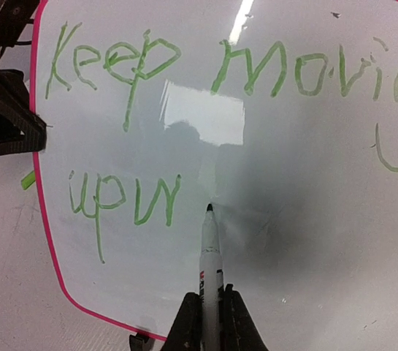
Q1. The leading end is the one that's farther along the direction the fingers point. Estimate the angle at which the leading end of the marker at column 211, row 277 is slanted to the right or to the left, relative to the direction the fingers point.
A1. 1 degree to the left

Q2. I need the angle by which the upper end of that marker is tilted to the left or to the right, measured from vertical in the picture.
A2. 2 degrees to the left

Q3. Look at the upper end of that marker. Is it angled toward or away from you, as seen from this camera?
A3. Away from me

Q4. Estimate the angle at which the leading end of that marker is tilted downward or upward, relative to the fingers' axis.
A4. 3 degrees upward

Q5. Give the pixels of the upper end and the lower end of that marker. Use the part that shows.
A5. column 208, row 204 and column 213, row 350

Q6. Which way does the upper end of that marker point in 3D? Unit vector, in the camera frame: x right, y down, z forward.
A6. x=0.02, y=-0.49, z=0.87

